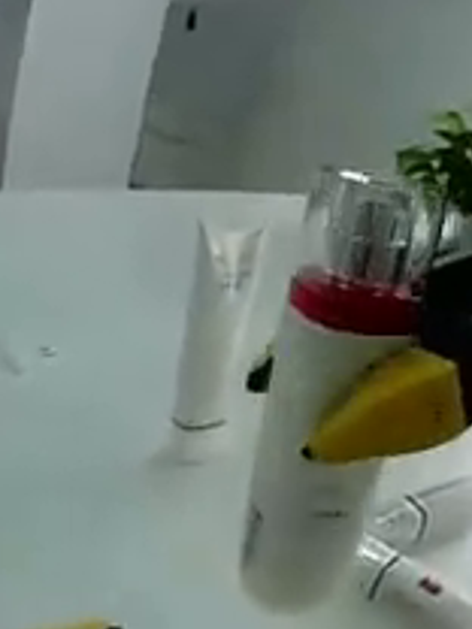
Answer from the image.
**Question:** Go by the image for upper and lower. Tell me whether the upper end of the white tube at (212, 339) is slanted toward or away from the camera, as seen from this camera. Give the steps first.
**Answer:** Ends: upper (233, 223); lower (193, 456)
Axis, lower to upper (right, down, forward): x=0.17, y=-0.92, z=-0.36
Result: Toward

